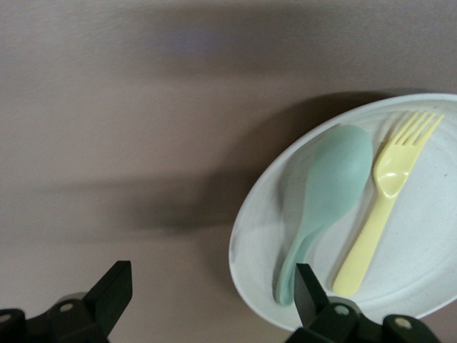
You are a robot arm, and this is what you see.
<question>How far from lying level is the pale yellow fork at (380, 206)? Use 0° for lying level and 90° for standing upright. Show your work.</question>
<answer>Ends: upper (418, 109); lower (344, 298)
Axis, lower to upper (right, down, forward): (0.07, -0.89, -0.45)
Up: (0.07, 0.45, -0.89)
Result: 1°</answer>
